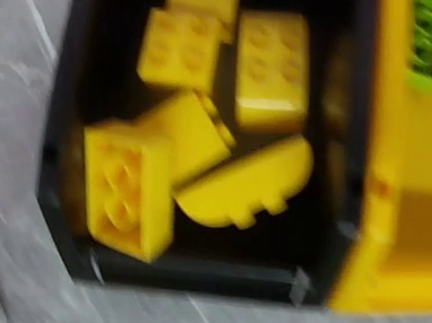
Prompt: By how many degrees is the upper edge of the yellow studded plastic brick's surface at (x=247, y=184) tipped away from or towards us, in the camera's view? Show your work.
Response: Normal (right, down, forward): [-0.02, 0.02, -1.00]
Result: 4 deg towards

